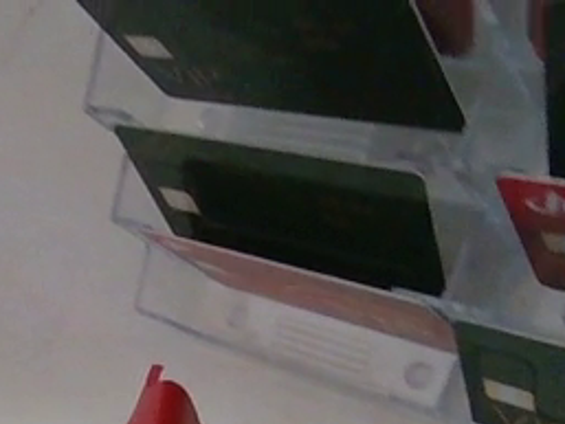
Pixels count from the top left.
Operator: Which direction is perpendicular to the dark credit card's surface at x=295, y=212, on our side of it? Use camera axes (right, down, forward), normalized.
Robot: x=-0.48, y=0.75, z=-0.46
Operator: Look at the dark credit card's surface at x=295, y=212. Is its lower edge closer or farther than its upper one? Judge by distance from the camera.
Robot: Farther.
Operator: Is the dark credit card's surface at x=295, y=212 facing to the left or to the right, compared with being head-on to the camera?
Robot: Left.
